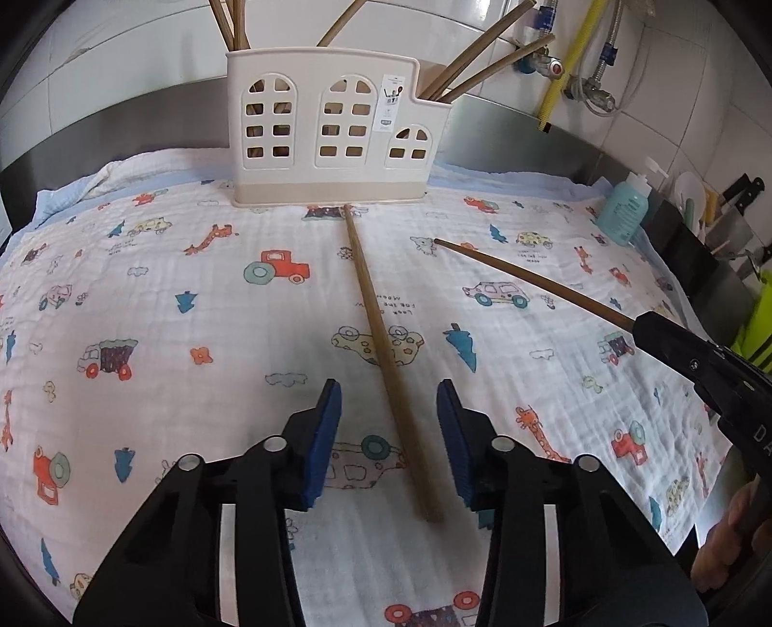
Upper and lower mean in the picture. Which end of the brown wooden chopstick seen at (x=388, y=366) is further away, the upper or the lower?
upper

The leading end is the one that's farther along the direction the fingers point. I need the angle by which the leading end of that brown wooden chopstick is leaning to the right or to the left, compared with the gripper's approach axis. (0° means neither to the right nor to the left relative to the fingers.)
left by 18 deg

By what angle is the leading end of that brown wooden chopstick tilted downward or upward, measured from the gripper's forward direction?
up by 37 deg

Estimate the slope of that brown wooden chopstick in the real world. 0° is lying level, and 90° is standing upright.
1 deg

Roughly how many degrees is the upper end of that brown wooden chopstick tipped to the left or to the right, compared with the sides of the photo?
left by 16 deg

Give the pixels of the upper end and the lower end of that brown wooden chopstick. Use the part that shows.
(x=344, y=206) and (x=435, y=523)

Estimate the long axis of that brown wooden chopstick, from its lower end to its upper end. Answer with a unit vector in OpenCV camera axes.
(-0.24, -0.78, 0.58)

